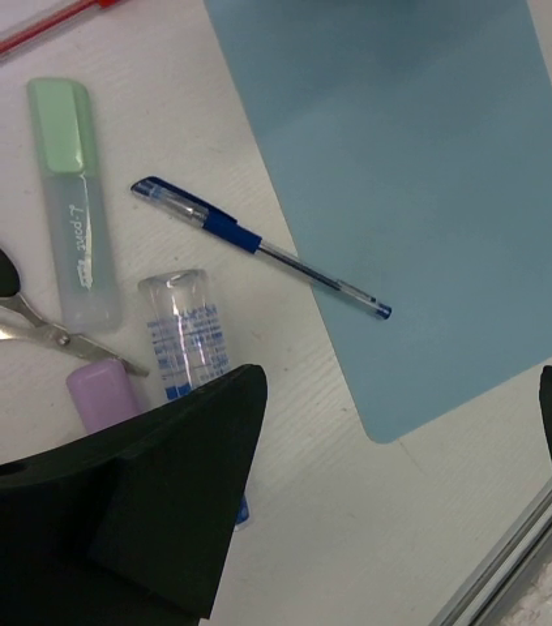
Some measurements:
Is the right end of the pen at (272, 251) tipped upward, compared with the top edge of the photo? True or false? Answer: False
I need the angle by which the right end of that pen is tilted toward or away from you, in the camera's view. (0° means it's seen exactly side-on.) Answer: Away by 8°
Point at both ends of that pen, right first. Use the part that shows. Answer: (390, 313) and (134, 180)
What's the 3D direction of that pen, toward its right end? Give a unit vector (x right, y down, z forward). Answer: x=0.88, y=0.43, z=0.19
